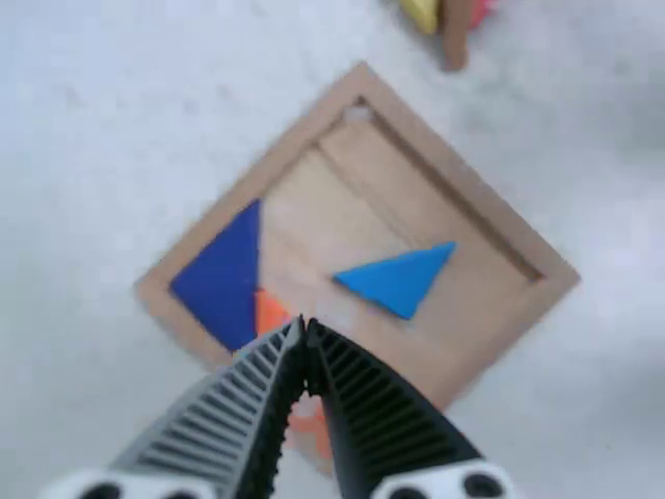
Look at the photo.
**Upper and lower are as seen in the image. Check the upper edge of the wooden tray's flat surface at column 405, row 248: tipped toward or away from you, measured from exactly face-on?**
Toward.

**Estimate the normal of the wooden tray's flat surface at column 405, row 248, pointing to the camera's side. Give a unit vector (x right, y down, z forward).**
(-0.03, 0.15, -0.99)

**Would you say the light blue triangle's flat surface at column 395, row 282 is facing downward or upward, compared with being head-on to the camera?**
Down.

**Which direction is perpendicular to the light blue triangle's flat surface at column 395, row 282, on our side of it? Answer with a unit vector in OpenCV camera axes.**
(-0.02, 0.14, -0.99)

